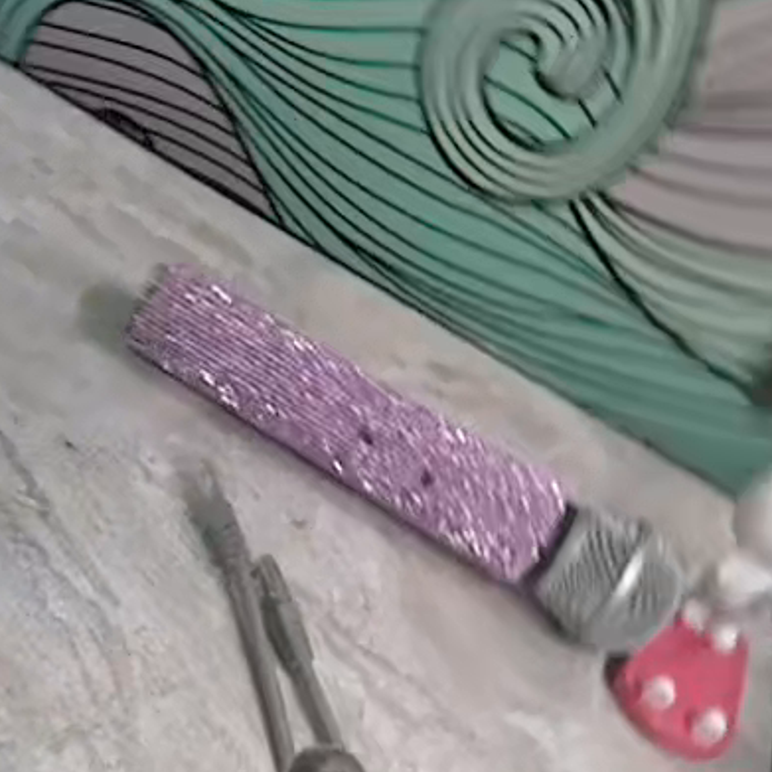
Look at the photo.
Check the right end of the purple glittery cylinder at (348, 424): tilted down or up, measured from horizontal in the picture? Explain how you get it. Ends: right (547, 553); left (147, 294)
Result: Down.
